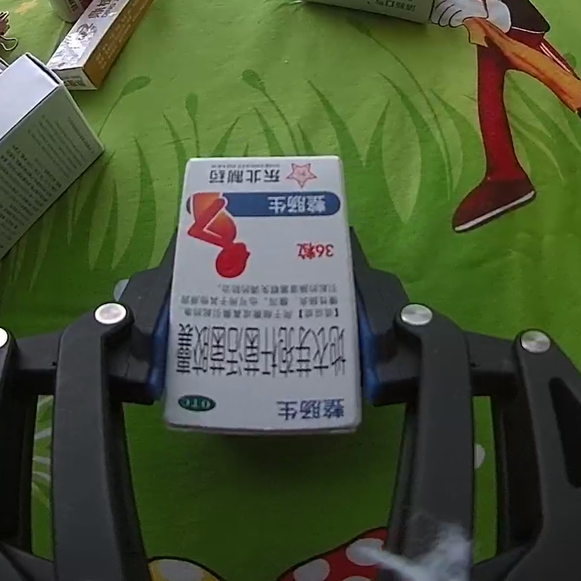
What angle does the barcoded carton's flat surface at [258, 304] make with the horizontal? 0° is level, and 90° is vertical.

2°

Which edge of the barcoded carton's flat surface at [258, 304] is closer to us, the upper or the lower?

lower

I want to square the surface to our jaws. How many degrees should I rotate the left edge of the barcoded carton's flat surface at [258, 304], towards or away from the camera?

turn it towards the camera by 5°

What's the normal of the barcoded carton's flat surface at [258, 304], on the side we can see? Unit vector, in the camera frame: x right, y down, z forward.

[-0.02, -0.24, -0.97]

